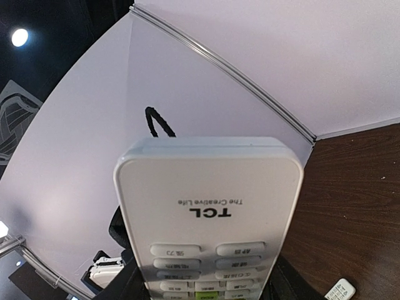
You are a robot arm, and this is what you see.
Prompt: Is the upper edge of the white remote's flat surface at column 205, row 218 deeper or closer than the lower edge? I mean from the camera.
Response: Closer.

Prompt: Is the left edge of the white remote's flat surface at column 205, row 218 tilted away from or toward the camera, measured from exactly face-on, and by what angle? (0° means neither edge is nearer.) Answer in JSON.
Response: {"direction": "toward", "degrees": 3}

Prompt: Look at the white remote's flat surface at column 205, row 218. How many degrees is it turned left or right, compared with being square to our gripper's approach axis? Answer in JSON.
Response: {"direction": "right", "degrees": 2}

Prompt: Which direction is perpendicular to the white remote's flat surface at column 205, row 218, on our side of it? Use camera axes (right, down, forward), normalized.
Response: x=0.01, y=0.36, z=-0.93

